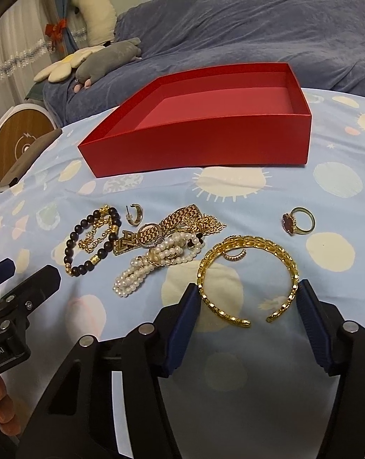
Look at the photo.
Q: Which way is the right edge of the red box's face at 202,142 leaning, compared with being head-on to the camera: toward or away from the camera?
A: Toward.
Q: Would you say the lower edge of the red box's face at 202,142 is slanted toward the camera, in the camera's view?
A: No.
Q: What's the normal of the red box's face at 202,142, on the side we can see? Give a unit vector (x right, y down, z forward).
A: [-0.24, 0.82, -0.52]
